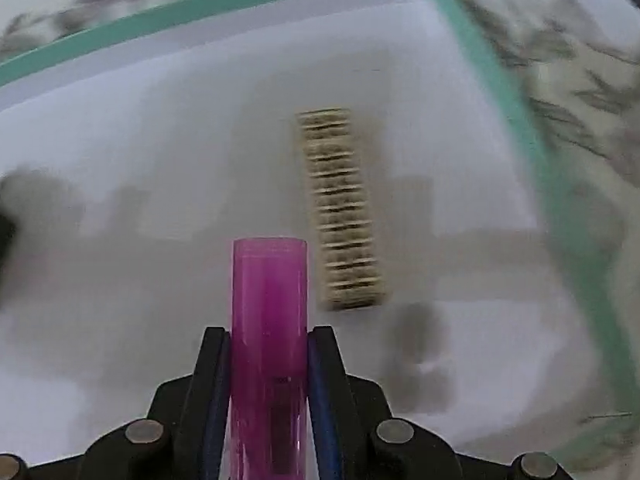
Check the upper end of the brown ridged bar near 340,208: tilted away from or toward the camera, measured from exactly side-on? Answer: Away.
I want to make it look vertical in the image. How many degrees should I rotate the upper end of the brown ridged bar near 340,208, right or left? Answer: Turn it 9° right.
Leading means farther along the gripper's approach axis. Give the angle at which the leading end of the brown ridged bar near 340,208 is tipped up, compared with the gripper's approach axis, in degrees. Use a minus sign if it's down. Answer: 52
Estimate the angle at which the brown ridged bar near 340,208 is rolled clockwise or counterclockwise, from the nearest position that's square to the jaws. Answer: 6° counterclockwise.
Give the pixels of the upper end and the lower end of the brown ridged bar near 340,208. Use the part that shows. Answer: 323,108 and 354,309
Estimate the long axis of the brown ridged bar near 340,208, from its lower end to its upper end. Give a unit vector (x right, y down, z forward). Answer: x=-0.12, y=-0.94, z=0.33
